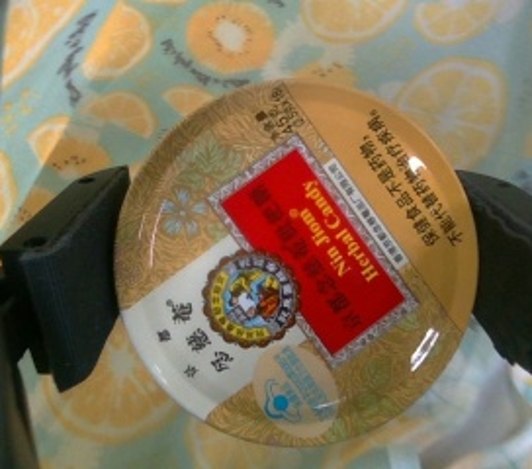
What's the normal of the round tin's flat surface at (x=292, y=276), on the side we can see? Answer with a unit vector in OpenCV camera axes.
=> (0.07, -0.03, -1.00)
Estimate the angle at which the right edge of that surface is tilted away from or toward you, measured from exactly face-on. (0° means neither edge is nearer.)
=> 8° away
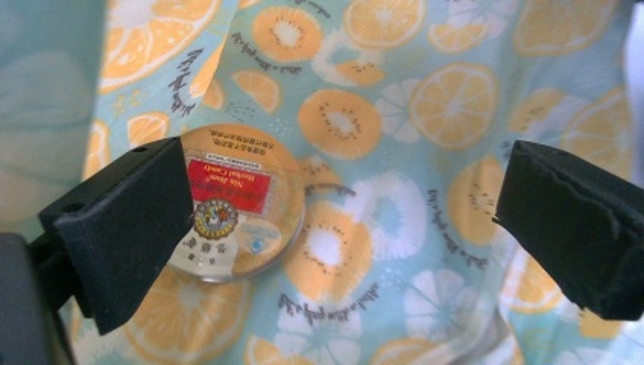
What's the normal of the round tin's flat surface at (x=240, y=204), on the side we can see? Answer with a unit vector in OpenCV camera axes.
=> (0.13, -0.39, -0.91)
